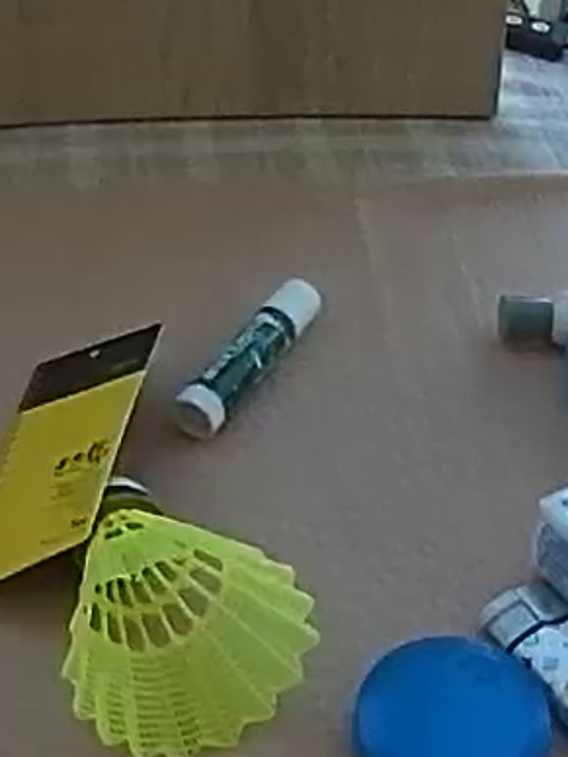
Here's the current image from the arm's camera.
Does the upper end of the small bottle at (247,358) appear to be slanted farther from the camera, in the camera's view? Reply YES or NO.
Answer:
YES
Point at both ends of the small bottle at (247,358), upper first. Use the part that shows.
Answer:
(314,286) and (180,430)
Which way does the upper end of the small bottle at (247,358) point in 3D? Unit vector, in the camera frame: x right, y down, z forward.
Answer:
x=0.50, y=-0.57, z=0.65
